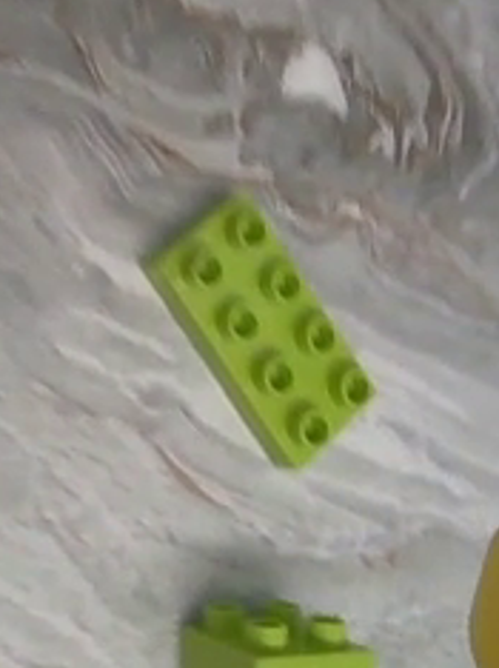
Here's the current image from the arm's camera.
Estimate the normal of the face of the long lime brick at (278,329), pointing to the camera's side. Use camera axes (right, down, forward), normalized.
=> (0.56, -0.01, -0.83)
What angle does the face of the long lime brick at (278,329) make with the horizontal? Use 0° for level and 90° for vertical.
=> 1 degree.
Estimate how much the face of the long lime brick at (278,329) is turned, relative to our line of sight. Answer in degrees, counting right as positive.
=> 35
